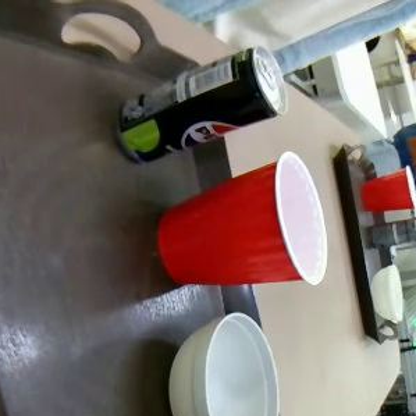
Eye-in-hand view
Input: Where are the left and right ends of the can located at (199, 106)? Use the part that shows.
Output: (119, 140) and (282, 77)
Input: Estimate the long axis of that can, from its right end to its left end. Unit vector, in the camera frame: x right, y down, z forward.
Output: [-0.87, 0.27, 0.41]
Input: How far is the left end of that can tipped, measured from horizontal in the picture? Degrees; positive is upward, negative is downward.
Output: -21
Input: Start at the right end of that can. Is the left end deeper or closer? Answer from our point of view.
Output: deeper
